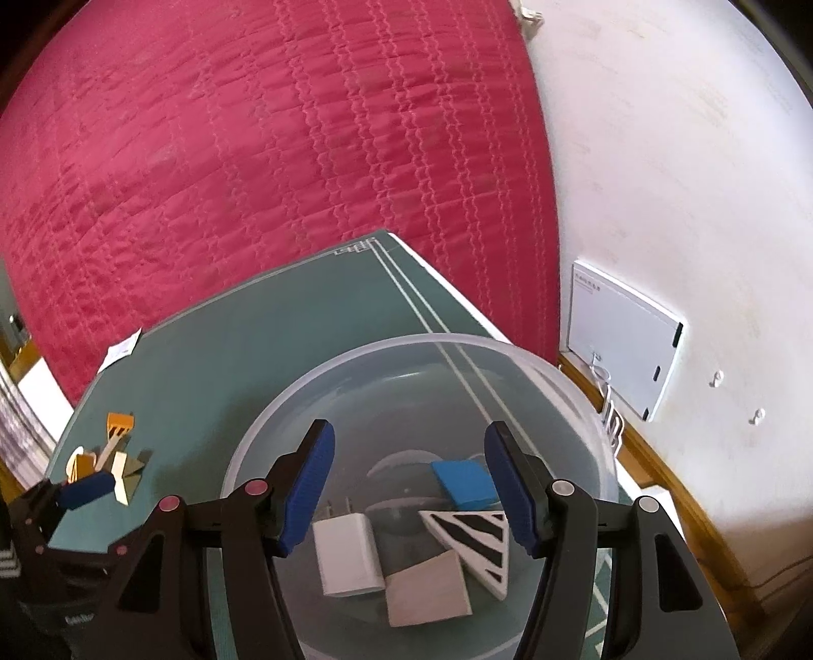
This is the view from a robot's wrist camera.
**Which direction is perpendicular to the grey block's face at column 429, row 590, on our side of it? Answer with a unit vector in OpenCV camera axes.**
[-0.79, -0.39, -0.47]

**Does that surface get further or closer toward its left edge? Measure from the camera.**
Further.

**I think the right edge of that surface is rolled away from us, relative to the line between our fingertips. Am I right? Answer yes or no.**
No.

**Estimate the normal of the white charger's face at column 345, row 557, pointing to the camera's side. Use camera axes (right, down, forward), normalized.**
[-0.18, -0.78, -0.60]

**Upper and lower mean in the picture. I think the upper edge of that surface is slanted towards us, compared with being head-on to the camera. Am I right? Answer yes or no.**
No.

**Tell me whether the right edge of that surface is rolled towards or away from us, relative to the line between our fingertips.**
Towards us.

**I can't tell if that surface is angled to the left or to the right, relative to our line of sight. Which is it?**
To the left.

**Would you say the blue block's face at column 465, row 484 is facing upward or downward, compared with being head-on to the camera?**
Upward.

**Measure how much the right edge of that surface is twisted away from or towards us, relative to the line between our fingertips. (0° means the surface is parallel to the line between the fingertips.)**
25° away from us.

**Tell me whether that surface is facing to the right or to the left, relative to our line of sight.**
To the right.

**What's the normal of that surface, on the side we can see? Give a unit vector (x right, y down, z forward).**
[0.43, -0.87, -0.24]

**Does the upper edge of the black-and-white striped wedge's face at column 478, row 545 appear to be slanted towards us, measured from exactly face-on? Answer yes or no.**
No.

